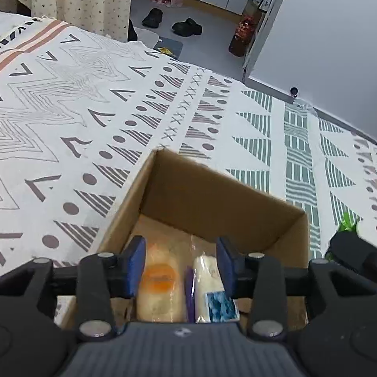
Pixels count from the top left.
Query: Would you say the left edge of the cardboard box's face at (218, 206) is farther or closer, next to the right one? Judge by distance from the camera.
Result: Farther.
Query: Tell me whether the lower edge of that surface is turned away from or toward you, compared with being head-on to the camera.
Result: Away.
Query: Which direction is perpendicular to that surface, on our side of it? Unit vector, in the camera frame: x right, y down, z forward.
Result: (-0.24, 0.60, -0.77)
